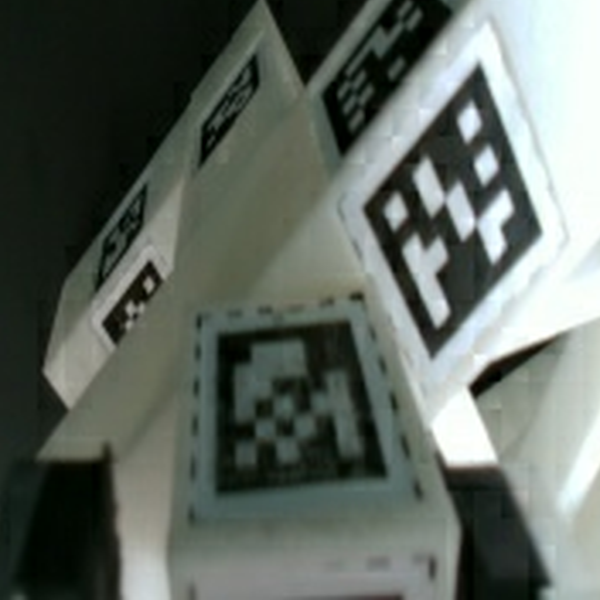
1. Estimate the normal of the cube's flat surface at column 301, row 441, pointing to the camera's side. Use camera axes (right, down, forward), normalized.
[0.04, -0.88, -0.47]
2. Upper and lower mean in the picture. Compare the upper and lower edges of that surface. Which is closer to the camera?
Lower.
